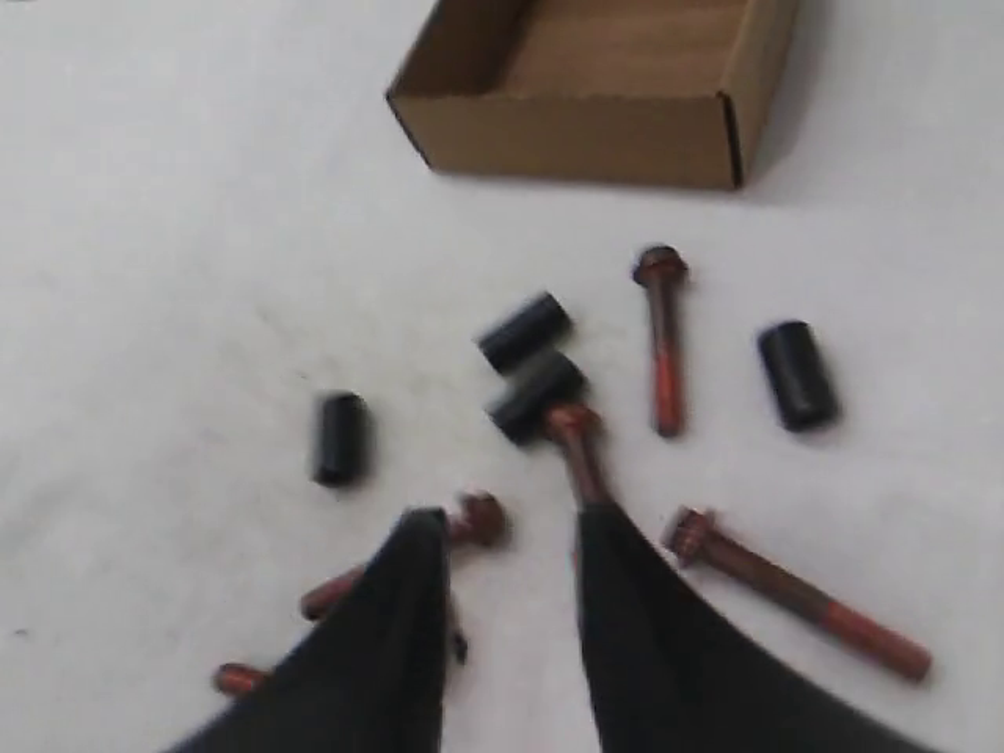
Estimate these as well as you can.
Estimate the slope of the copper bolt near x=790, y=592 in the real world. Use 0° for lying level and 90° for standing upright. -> 2°
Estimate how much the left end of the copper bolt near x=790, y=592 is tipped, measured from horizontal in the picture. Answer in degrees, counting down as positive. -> -30
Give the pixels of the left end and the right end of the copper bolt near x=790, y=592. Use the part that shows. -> x=670, y=522 and x=928, y=671
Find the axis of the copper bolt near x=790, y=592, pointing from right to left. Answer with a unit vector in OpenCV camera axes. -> x=-0.77, y=-0.41, z=0.49
